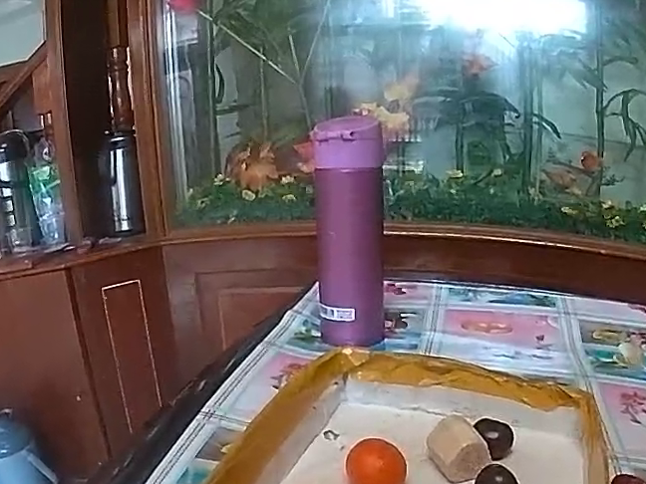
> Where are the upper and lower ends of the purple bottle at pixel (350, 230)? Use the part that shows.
(348, 115) and (353, 347)
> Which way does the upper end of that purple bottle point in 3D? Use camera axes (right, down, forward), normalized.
x=-0.04, y=-0.99, z=-0.16
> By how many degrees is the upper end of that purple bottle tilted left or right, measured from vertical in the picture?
1 degree left
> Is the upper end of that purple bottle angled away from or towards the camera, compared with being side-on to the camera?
towards
